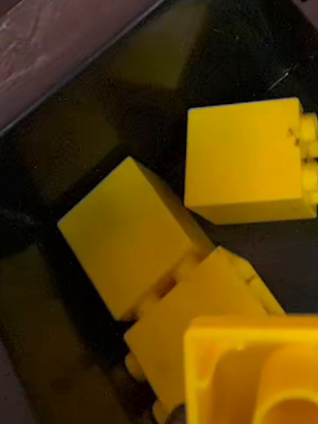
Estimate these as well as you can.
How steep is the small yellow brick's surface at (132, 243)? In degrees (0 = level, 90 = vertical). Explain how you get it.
Normal (right, down, forward): x=-0.39, y=-0.24, z=-0.89
Up: x=-0.41, y=-0.20, z=-0.89
Result: 2°.
